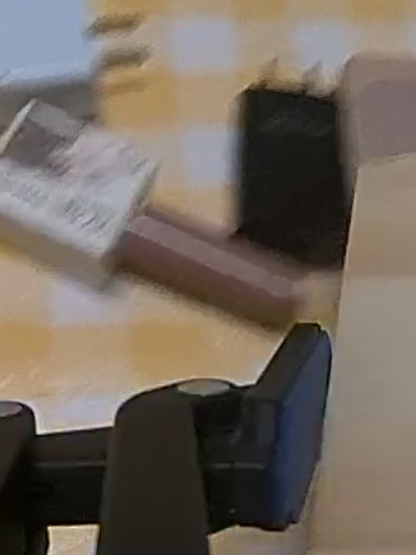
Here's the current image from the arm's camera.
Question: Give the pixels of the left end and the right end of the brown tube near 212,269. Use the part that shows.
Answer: 124,230 and 302,306

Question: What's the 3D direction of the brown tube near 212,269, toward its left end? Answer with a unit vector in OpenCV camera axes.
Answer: (-0.92, -0.38, 0.00)

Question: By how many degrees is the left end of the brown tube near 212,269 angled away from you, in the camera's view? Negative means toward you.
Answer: 0

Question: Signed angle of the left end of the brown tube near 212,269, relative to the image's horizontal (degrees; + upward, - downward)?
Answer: 23

